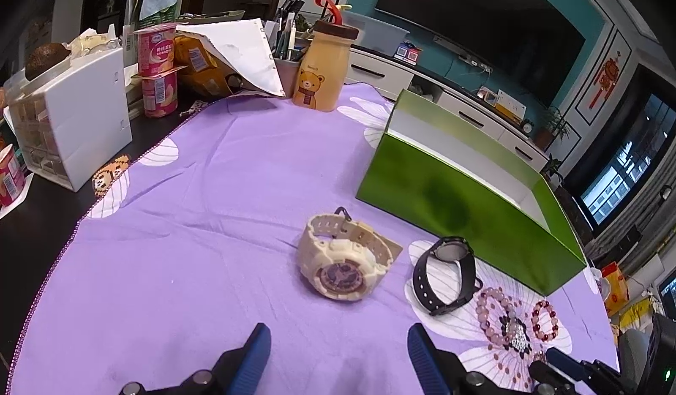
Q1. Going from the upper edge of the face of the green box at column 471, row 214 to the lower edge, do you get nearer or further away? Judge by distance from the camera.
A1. further away

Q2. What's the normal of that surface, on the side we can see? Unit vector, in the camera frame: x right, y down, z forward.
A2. x=-0.28, y=0.57, z=-0.77

